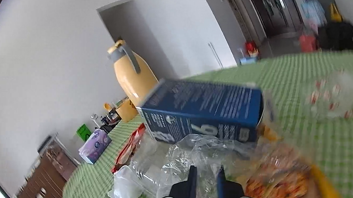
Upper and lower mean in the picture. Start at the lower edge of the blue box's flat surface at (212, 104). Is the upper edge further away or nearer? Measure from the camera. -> further away
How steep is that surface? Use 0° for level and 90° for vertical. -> 25°
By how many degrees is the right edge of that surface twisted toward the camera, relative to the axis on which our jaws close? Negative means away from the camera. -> 5
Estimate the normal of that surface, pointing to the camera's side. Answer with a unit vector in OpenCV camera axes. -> [-0.21, -0.76, -0.61]
